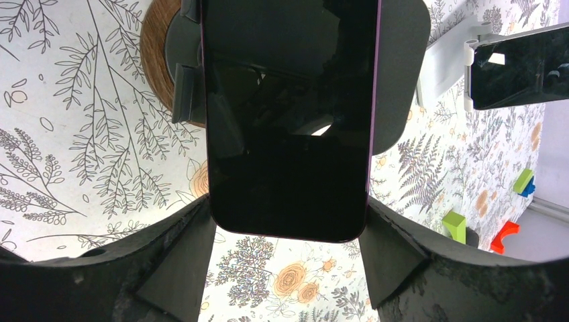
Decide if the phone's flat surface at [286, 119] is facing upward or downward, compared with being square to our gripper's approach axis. upward
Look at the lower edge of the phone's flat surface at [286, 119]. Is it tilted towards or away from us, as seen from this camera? away from us
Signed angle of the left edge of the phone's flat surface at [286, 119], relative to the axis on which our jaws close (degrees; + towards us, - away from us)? -6
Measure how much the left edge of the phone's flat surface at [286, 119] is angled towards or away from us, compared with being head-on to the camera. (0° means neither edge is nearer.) 6 degrees away from us
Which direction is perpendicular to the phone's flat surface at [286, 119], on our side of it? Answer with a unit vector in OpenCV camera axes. x=-0.11, y=0.33, z=-0.94
